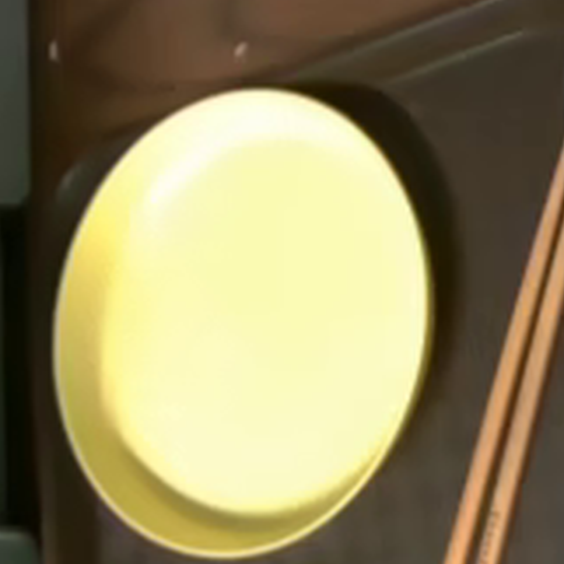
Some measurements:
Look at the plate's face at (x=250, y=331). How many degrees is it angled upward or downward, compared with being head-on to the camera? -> up by 6°
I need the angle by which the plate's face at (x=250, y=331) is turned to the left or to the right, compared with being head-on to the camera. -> left by 39°
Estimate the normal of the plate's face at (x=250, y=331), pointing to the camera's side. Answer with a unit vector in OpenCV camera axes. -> x=-0.61, y=-0.12, z=-0.79
